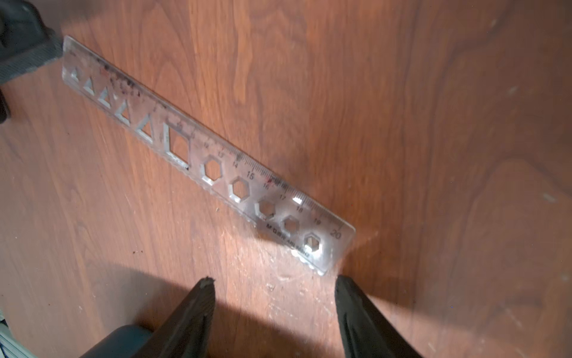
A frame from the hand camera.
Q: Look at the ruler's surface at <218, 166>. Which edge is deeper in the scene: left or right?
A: left
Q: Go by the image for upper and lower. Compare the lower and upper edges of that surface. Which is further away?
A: lower
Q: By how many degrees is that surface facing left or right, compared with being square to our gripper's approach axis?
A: 20° left
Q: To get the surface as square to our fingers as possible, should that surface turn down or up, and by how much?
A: turn it 11° down
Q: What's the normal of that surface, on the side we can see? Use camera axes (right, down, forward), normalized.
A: (-0.31, 0.25, -0.92)
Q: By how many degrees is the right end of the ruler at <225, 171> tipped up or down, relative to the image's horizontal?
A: 36° down
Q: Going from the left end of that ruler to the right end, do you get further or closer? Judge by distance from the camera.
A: closer
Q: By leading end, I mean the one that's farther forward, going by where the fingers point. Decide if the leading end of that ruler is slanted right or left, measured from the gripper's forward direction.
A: left
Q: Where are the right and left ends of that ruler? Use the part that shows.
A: <342, 256> and <55, 49>
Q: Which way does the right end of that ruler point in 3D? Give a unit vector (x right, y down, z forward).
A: (0.84, 0.53, -0.14)
